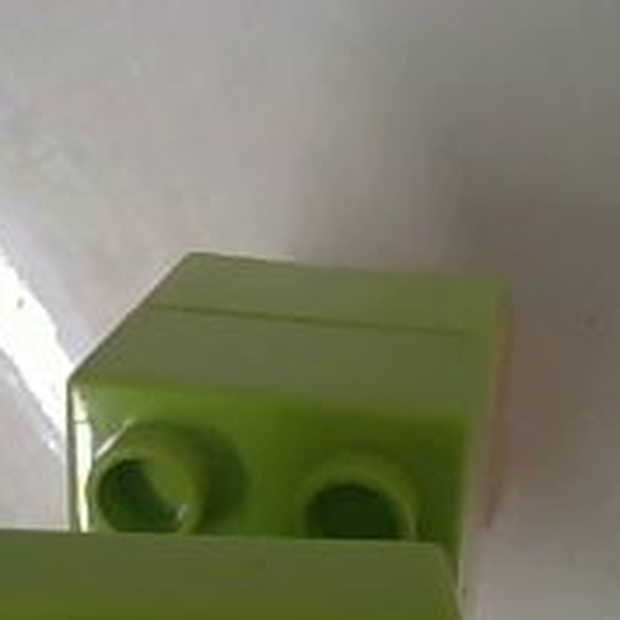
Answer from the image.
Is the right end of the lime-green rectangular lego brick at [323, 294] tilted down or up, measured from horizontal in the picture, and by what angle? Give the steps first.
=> Ends: right [504, 313]; left [147, 275]
Result: Down by 6°.
